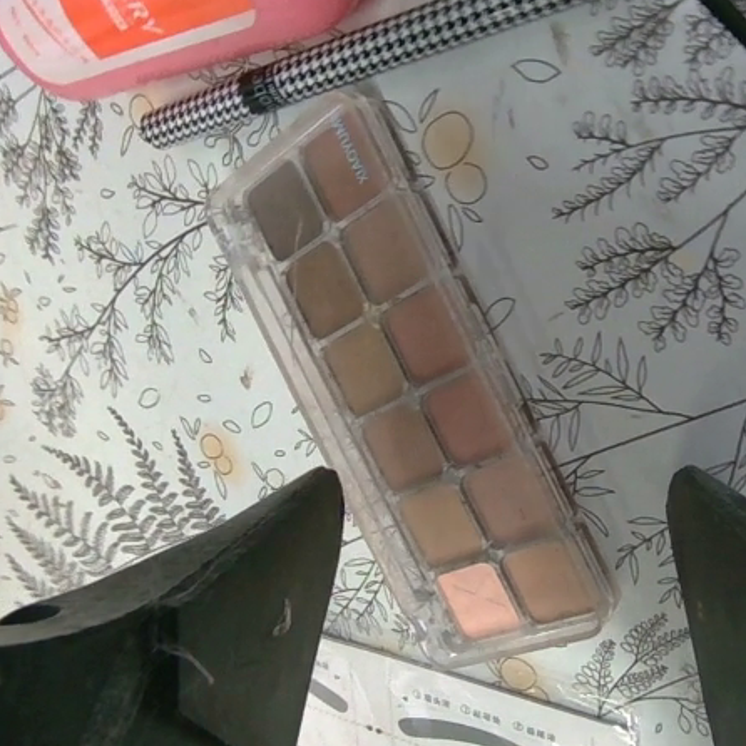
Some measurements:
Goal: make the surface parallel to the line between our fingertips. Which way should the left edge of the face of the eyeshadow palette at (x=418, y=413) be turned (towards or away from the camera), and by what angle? turn it towards the camera by 28°
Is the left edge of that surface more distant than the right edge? yes
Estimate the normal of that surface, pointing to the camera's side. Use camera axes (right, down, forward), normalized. [-0.61, 0.29, -0.73]
